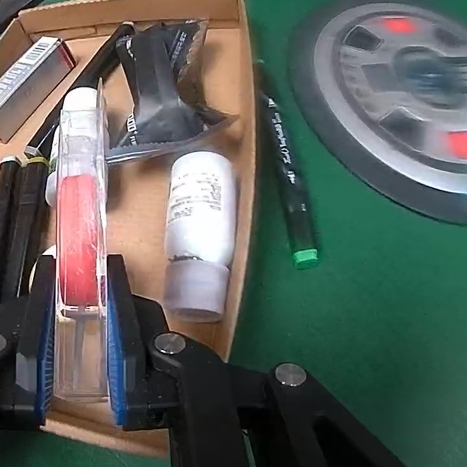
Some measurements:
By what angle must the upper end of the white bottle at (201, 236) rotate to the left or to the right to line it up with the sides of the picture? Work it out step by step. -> Ends: upper (205, 151); lower (192, 320)
Result: Turn it left by 4 deg
